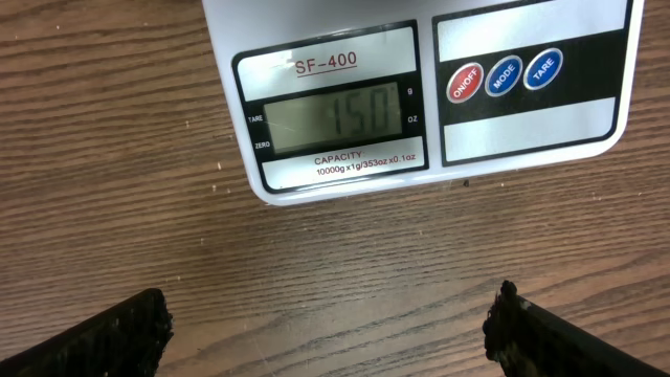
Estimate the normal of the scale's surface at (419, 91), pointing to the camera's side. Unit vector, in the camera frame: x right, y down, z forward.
(-0.02, 0.35, -0.94)
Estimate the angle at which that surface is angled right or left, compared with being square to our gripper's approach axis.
Left by 1°.
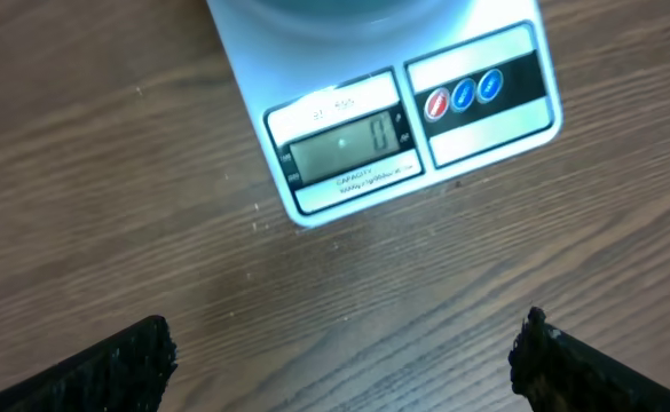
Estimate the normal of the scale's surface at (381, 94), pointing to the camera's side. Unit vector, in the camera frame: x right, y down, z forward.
(0.03, 0.16, -0.99)
